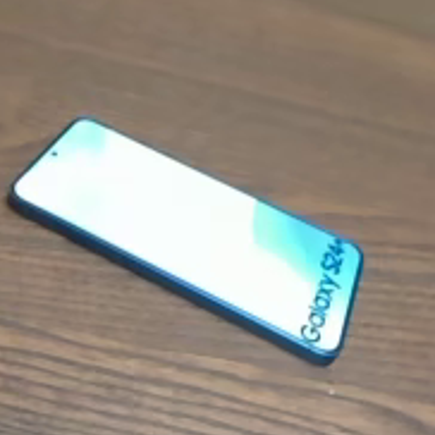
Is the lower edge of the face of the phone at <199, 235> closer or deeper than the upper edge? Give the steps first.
Normal (right, down, forward): (0.27, -0.70, -0.66)
Result: Closer.
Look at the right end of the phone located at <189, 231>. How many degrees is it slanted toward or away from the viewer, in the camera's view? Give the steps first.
Ends: right <354, 317>; left <32, 148>
Axis, left to right (right, down, forward): (0.89, 0.45, -0.11)
Result: Toward by 8°.
